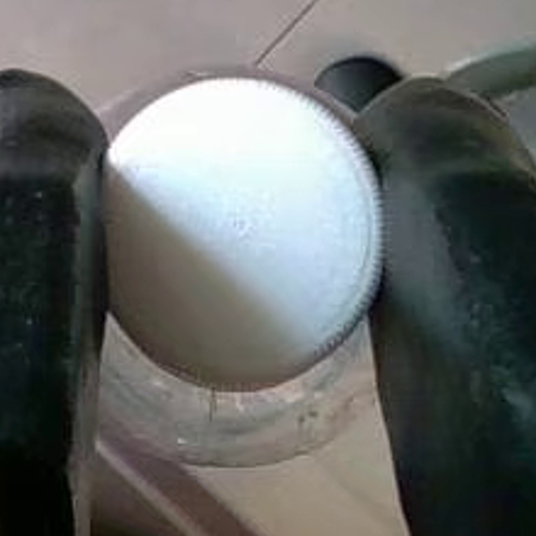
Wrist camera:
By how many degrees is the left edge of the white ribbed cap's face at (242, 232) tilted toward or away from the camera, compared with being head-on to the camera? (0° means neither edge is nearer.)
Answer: away by 5°
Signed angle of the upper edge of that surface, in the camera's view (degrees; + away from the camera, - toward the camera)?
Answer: 3
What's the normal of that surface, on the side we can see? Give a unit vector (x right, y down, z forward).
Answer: x=-0.06, y=-0.02, z=-1.00
